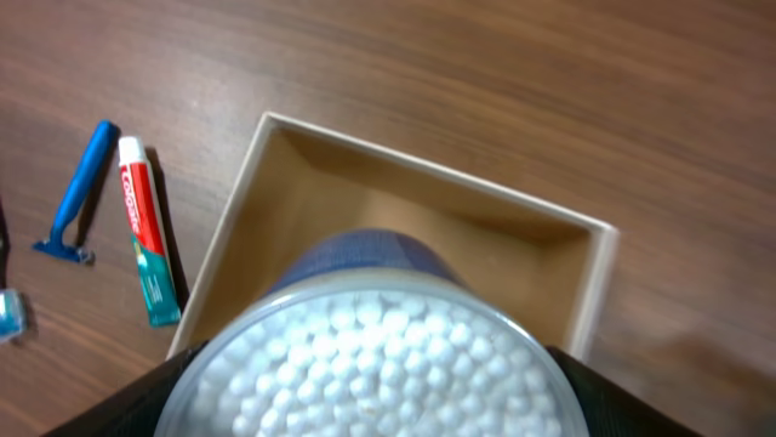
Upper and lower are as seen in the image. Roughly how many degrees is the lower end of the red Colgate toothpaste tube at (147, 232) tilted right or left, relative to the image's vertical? 10 degrees right
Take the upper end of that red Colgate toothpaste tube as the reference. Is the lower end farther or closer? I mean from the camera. Closer
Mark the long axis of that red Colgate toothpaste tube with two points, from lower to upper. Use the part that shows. (164, 325) and (131, 137)
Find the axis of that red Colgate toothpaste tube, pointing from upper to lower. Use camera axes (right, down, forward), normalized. (0.22, 0.97, -0.07)
